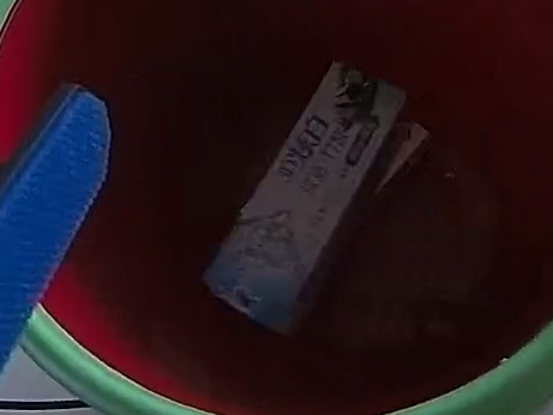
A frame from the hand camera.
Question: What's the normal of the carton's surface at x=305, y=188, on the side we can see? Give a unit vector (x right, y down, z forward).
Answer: [-0.10, -0.18, -0.98]

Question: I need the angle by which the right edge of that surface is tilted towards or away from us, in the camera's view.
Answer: towards by 4 degrees

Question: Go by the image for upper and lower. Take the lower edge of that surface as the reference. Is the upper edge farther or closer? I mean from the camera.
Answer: farther

